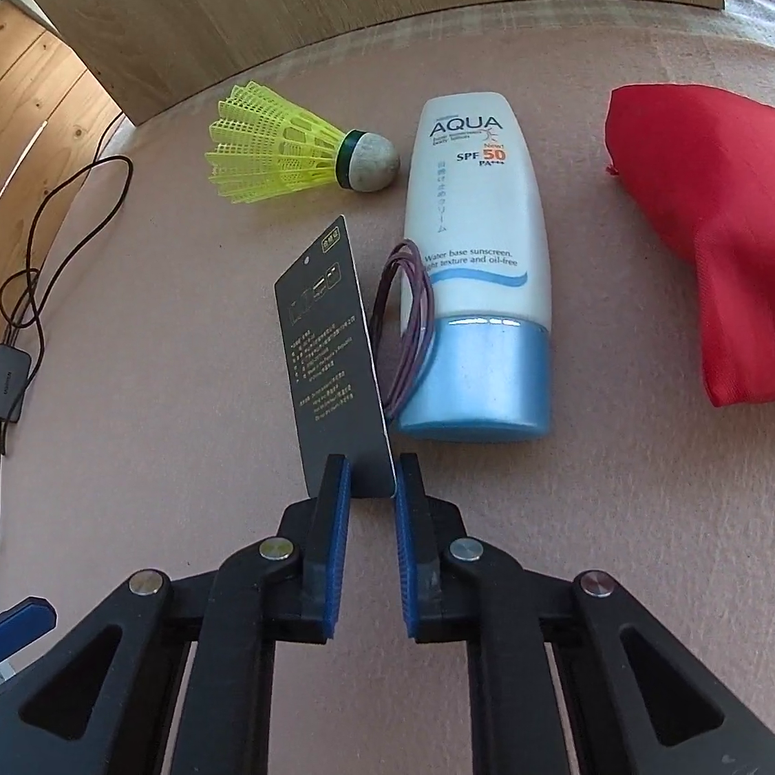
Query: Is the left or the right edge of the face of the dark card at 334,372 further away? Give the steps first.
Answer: Normal (right, down, forward): (-0.72, -0.05, -0.69)
Result: Left.
